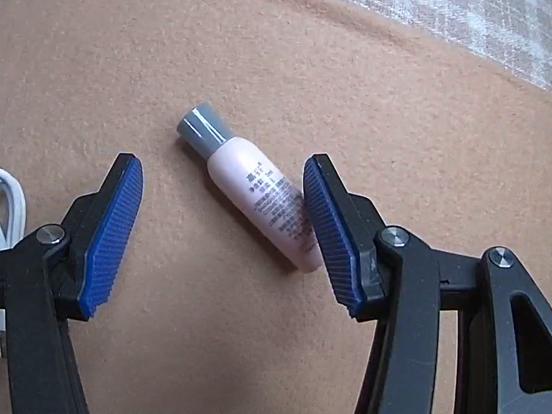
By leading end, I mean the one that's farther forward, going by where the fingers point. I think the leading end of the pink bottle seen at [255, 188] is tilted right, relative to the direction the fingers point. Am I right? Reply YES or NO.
NO
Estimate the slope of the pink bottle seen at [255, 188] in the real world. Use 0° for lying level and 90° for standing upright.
2°
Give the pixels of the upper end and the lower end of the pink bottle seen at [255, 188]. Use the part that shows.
[189, 111] and [323, 263]
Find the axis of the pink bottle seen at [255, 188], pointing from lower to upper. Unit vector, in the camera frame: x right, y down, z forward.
(-0.66, -0.75, -0.02)
